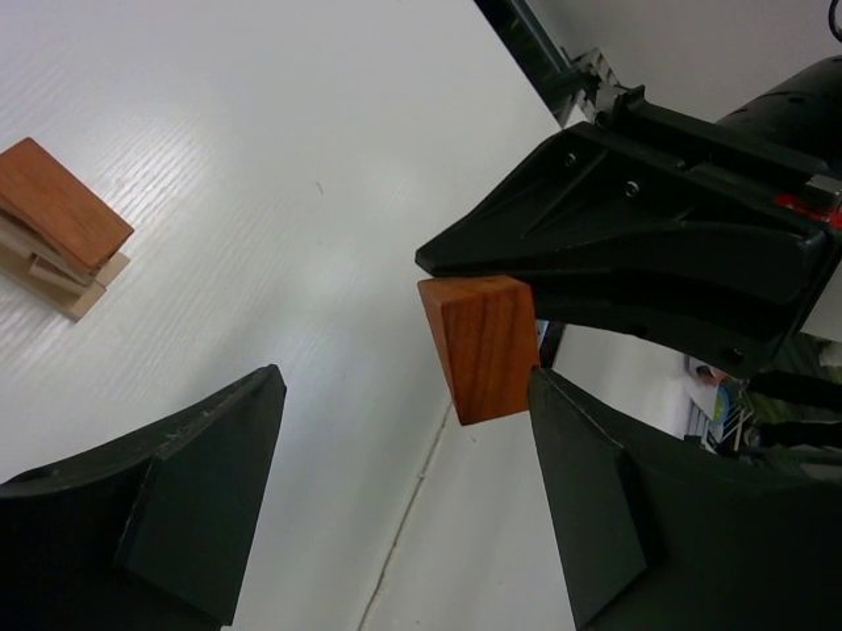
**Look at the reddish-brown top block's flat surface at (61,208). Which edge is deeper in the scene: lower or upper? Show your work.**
Normal (right, down, forward): [0.65, -0.12, -0.75]
Result: The upper edge

